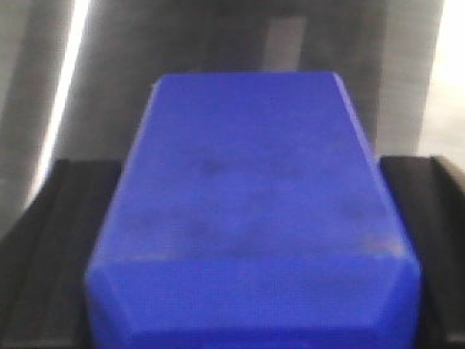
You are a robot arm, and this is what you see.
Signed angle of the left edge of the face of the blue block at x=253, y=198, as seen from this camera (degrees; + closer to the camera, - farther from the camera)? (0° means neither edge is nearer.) -4
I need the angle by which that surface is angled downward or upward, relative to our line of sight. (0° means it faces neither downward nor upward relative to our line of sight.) 53° up
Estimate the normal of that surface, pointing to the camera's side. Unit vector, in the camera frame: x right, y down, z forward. [-0.06, -0.82, -0.56]
